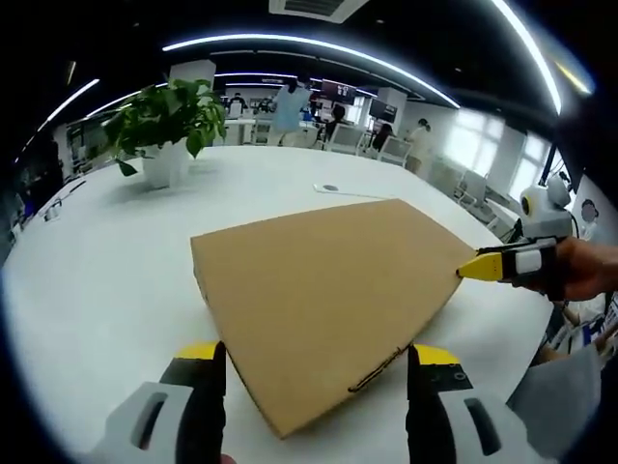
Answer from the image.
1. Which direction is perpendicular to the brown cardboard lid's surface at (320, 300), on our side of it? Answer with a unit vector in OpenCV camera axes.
x=0.14, y=-0.81, z=-0.56
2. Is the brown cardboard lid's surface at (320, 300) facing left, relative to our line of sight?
No.
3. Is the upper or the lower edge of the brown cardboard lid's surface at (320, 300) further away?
The upper edge.
